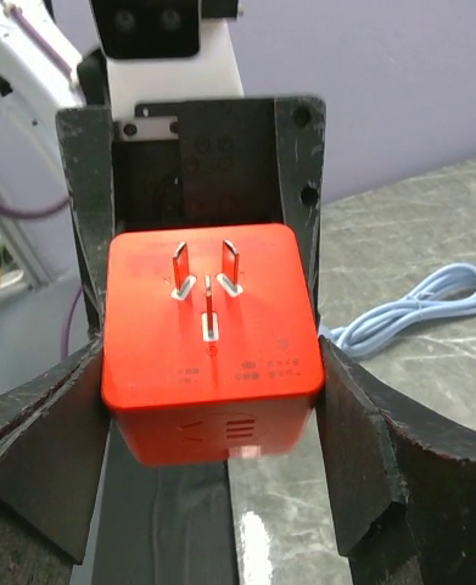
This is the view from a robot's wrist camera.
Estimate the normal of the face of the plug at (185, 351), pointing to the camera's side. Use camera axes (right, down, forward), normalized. (0.01, -0.54, -0.84)
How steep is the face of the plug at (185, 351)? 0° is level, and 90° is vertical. 27°
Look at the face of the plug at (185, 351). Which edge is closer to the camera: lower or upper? lower
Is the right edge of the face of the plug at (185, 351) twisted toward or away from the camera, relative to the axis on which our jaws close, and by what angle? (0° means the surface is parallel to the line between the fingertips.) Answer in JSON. {"direction": "none", "degrees": 0}
